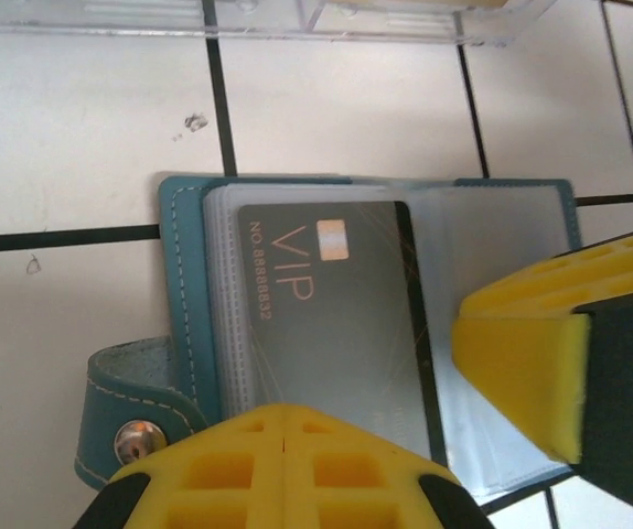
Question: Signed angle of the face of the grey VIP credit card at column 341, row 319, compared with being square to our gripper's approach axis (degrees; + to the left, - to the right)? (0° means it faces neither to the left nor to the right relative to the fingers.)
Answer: -25

